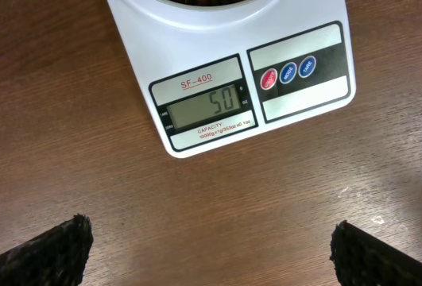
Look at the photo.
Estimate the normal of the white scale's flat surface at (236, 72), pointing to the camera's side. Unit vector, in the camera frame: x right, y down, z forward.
x=0.04, y=0.31, z=-0.95
